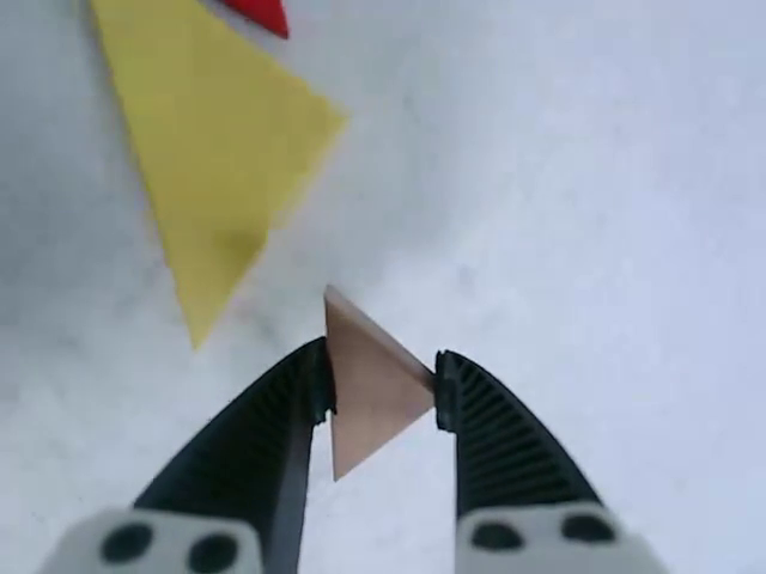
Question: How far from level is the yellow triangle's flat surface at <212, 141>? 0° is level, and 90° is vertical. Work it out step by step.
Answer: Normal (right, down, forward): x=0.26, y=0.35, z=-0.90
Up: x=0.21, y=0.31, z=-0.93
Result: 5 degrees

